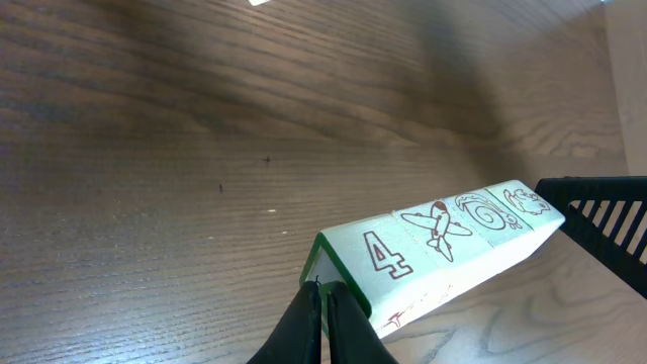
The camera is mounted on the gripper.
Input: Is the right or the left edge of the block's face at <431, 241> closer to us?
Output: Left.
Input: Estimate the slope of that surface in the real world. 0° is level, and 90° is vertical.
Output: 43°.
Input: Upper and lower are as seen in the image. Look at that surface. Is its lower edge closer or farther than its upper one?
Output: Closer.
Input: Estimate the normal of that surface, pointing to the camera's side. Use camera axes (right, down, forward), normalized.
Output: x=0.27, y=-0.74, z=-0.61
